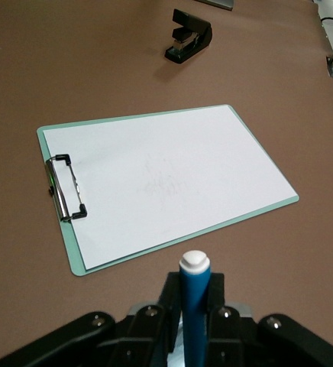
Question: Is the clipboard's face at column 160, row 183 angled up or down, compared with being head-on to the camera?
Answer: up

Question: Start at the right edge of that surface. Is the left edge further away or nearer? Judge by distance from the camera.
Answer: nearer

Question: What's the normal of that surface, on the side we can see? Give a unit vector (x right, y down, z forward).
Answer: x=0.13, y=-0.62, z=-0.77

